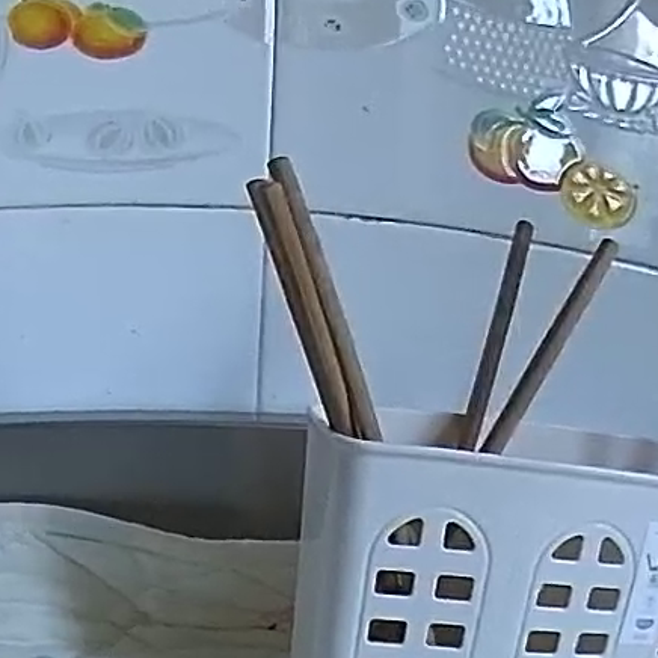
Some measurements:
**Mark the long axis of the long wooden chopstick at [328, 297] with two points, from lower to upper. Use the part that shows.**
[371, 442] and [280, 156]

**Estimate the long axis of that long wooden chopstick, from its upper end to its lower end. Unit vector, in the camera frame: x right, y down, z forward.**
x=0.27, y=0.93, z=0.26

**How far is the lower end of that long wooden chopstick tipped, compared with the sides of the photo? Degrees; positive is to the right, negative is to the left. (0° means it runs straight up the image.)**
18

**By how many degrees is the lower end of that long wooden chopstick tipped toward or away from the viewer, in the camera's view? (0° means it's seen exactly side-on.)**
away by 14°

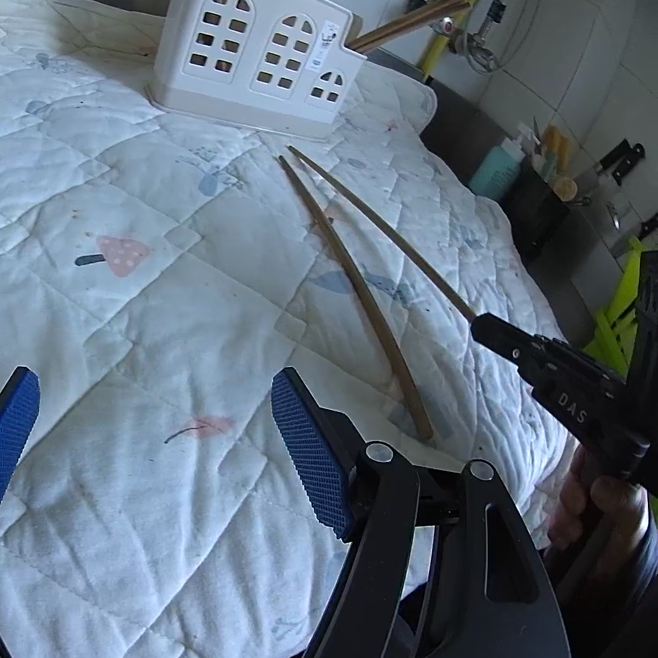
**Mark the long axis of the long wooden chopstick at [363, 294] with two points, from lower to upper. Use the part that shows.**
[429, 440] and [279, 156]

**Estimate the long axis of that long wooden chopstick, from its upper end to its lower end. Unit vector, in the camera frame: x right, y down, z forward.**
x=0.39, y=0.84, z=-0.38

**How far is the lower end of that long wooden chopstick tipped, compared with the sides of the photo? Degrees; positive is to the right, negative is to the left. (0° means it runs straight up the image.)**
28

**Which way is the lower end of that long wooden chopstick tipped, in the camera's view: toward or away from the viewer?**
toward

